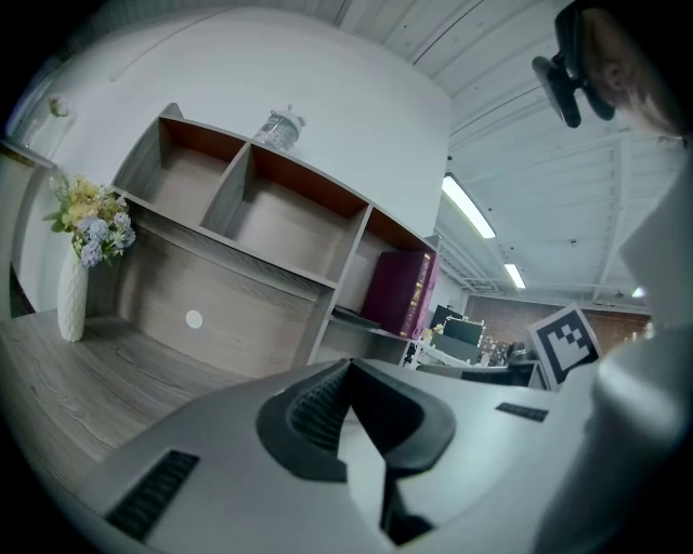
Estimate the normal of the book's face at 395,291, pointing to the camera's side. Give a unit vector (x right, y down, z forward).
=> (-0.75, -0.33, -0.57)
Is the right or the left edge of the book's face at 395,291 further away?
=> The left edge.
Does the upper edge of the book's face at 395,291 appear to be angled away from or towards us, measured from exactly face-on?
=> Away from us.
